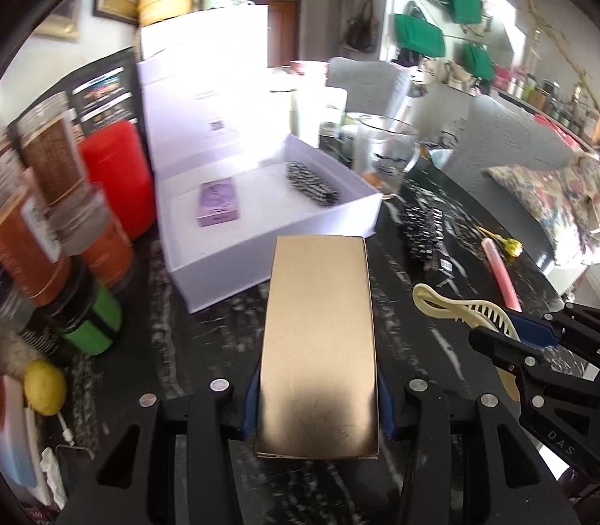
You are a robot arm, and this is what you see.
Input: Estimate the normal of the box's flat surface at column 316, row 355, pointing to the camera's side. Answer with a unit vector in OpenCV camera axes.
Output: (-0.05, -0.56, -0.83)
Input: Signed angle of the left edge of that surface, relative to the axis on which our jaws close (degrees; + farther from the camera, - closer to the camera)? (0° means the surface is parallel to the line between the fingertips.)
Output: 1
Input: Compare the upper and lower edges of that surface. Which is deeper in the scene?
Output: Upper.
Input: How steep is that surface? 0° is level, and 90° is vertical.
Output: 7 deg.
